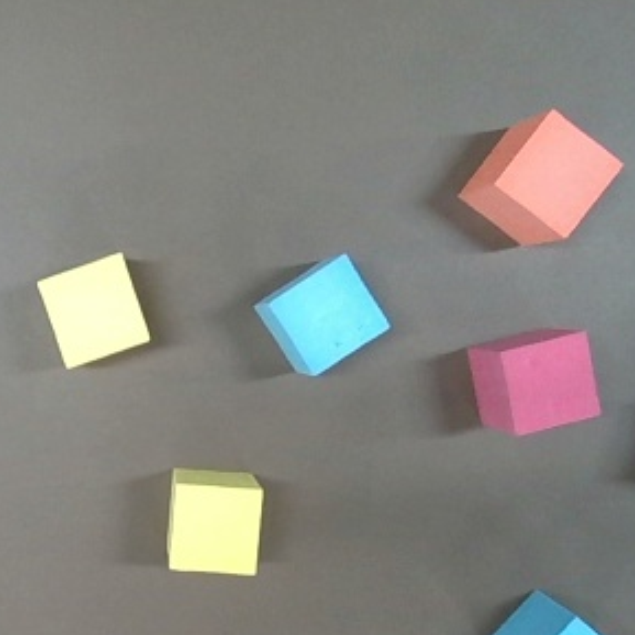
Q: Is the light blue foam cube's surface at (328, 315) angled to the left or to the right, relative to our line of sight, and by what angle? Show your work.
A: Normal (right, down, forward): (0.25, -0.01, -0.97)
Result: right by 15°
